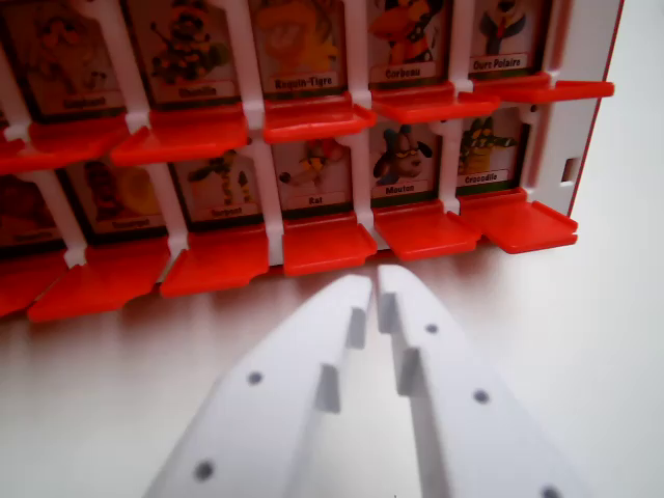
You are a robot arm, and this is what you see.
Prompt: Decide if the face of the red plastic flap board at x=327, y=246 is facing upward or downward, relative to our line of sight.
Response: Up

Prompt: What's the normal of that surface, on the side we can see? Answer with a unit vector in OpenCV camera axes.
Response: [-0.07, -0.85, -0.52]

